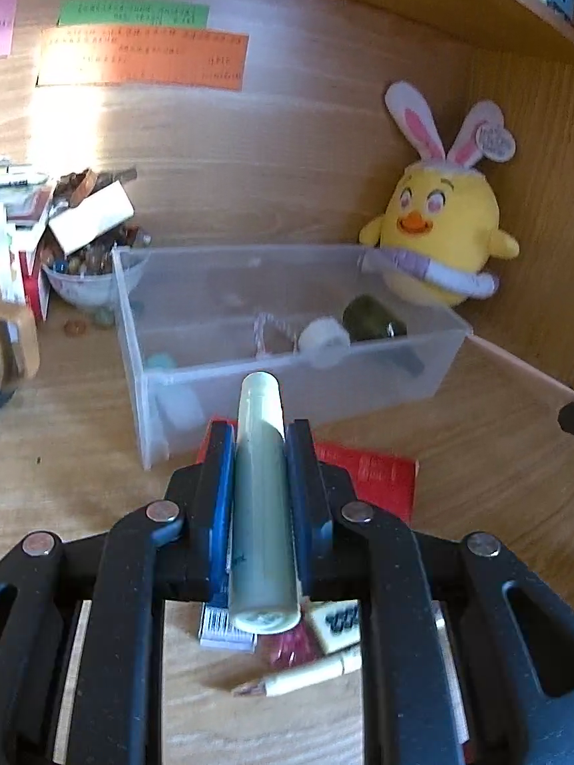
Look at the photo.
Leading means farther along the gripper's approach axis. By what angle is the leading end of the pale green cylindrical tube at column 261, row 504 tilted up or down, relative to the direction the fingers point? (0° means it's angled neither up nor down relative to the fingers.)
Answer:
14° up
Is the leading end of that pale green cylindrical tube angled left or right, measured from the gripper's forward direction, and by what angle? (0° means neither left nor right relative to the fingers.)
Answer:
0°
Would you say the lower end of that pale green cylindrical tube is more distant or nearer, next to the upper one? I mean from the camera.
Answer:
Nearer
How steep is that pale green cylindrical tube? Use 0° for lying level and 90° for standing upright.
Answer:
5°
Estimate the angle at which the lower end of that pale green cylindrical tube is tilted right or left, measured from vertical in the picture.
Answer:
1° right
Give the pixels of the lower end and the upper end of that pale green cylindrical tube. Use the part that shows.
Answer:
column 262, row 633 and column 260, row 372
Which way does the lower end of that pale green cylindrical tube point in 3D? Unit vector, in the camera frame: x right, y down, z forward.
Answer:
[0.06, 0.59, -0.80]
